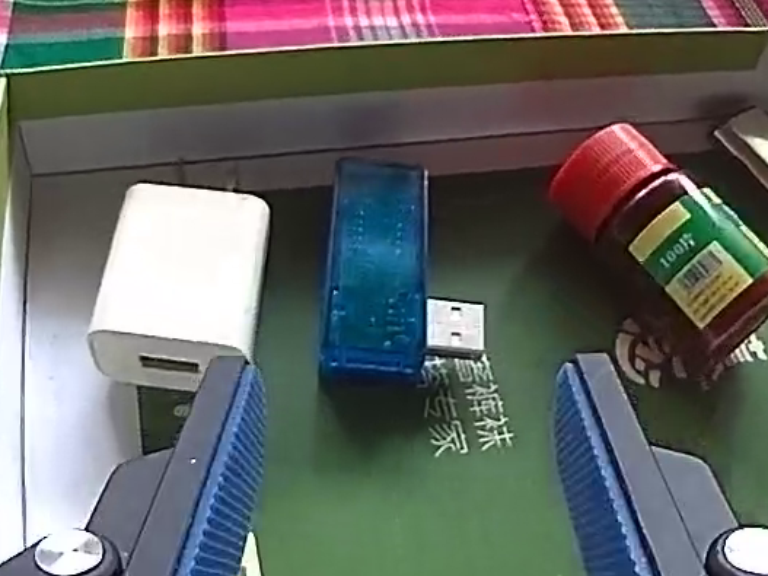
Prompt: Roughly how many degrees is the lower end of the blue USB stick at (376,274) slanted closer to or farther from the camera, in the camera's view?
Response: Closer by 33 deg.

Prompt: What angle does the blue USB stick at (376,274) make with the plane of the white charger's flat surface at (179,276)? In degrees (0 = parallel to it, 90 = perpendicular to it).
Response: 5 deg.

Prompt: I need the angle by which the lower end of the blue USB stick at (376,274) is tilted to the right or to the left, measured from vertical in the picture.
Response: Left by 4 deg.

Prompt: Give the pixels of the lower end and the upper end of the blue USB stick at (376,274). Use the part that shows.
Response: (369,387) and (383,161)

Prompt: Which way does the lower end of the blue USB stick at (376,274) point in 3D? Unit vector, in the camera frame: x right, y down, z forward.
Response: (-0.05, 0.85, -0.52)

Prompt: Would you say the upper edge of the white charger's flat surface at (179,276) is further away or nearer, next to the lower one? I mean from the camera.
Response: Further away.

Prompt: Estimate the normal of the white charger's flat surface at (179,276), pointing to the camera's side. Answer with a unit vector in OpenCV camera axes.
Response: (0.11, -0.59, -0.80)

